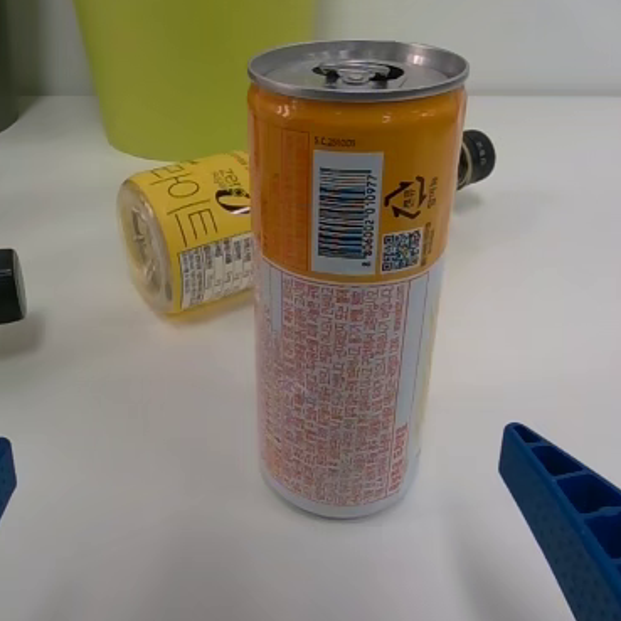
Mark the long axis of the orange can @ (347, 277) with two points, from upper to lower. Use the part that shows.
(352, 41) and (341, 517)
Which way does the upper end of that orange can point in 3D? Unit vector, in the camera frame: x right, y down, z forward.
x=-0.01, y=-0.82, z=-0.57
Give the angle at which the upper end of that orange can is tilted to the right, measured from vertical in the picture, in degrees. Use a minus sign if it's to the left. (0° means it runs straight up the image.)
1
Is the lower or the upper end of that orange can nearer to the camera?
upper
